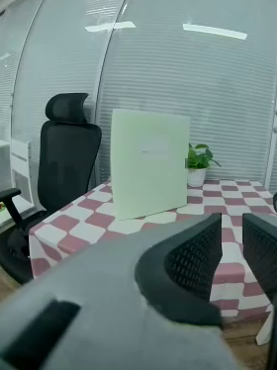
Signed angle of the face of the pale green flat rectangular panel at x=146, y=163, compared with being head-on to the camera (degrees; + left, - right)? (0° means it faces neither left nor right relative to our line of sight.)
-13
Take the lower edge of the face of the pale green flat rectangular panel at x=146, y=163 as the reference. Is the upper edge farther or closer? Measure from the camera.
Closer
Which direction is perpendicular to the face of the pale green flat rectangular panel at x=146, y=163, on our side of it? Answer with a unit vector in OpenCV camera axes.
(0.19, 0.35, -0.92)
